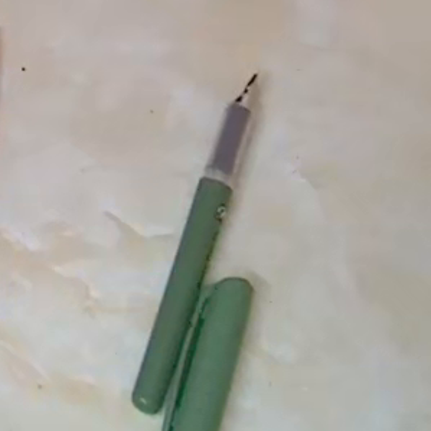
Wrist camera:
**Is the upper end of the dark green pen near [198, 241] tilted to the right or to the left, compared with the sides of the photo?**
right

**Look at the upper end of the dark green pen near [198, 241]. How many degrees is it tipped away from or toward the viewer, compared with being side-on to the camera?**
18° away

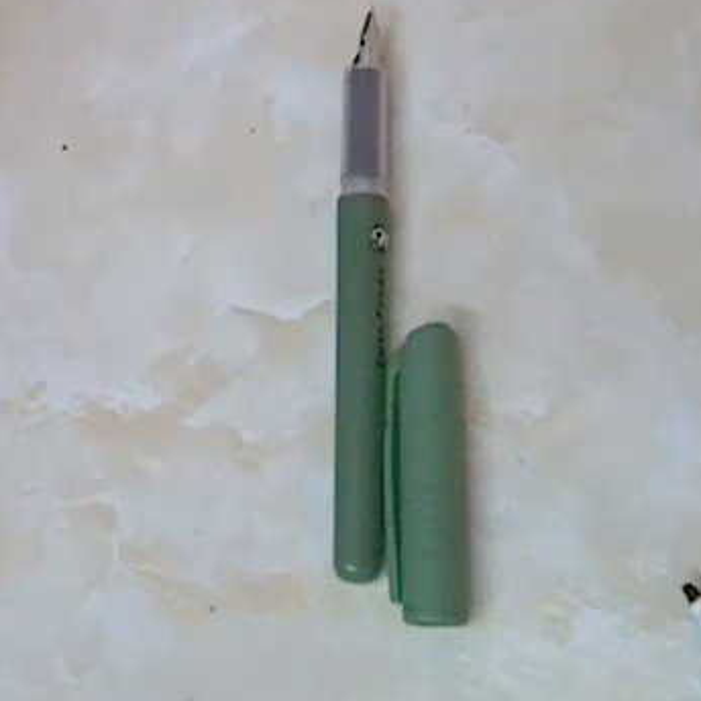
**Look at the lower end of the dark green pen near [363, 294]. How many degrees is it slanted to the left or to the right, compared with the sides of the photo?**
1° left

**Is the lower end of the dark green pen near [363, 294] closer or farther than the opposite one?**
closer

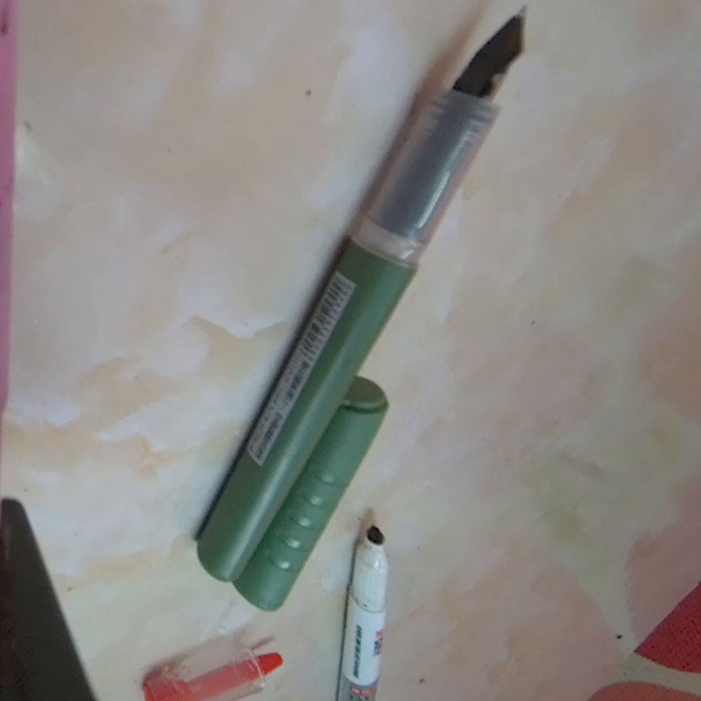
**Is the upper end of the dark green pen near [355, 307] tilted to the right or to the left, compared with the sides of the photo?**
right

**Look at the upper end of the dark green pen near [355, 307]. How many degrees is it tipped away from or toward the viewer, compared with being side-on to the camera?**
15° toward

